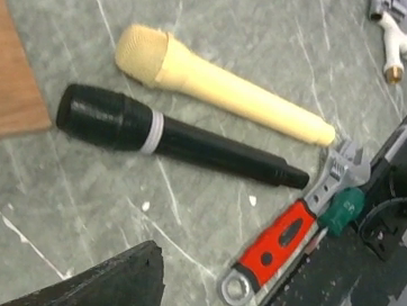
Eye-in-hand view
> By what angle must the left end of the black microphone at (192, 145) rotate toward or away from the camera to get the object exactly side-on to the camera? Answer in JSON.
{"turn": "away", "degrees": 28}
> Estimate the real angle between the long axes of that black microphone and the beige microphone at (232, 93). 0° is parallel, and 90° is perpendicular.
2°
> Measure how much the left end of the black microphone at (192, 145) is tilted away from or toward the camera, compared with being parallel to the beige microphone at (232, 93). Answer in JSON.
{"direction": "none", "degrees": 0}
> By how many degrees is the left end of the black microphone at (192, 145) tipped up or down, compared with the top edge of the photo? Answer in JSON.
{"direction": "up", "degrees": 17}
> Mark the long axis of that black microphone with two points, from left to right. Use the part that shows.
(58, 106) and (308, 180)
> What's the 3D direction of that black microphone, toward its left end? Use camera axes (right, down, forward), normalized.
x=-0.85, y=-0.25, z=-0.46
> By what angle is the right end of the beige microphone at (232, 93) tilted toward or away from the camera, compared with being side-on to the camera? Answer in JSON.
{"direction": "away", "degrees": 30}
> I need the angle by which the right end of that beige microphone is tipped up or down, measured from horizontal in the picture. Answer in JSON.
{"direction": "down", "degrees": 24}
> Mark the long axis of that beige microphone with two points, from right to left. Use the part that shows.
(334, 138) and (118, 43)
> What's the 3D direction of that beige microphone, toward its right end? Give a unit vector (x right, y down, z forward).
x=0.84, y=0.28, z=0.46
